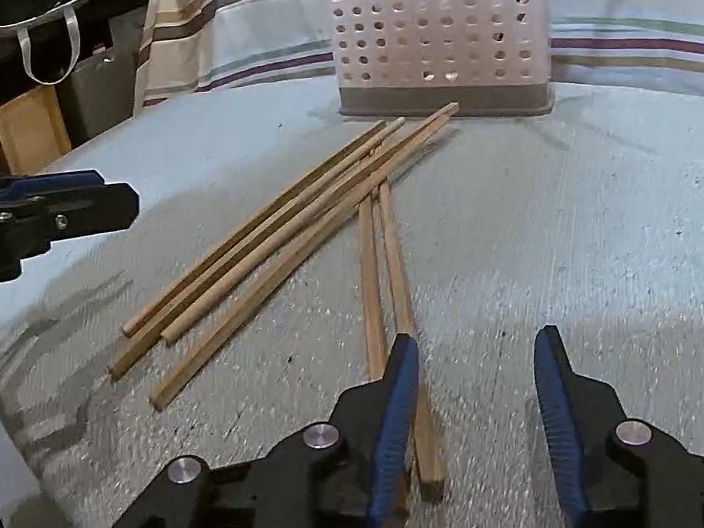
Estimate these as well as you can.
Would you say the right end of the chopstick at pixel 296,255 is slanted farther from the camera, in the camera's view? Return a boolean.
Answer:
true
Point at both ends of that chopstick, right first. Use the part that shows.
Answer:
452,112 and 154,406
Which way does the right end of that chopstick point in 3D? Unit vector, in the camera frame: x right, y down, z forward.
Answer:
x=0.53, y=-0.59, z=0.61
